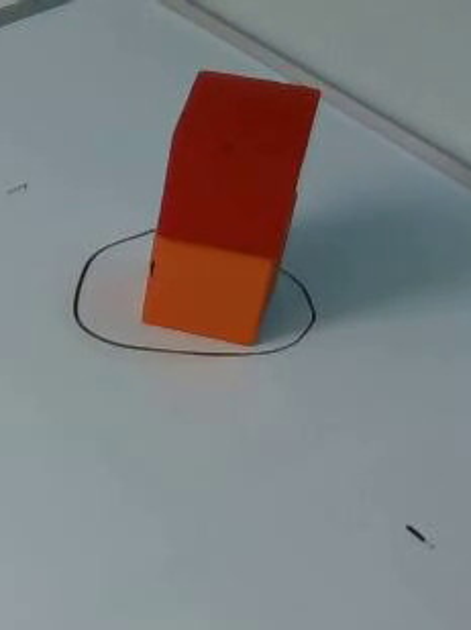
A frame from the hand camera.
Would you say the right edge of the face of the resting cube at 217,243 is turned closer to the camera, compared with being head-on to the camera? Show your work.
Normal (right, down, forward): [-0.19, 0.60, -0.78]
Result: Yep

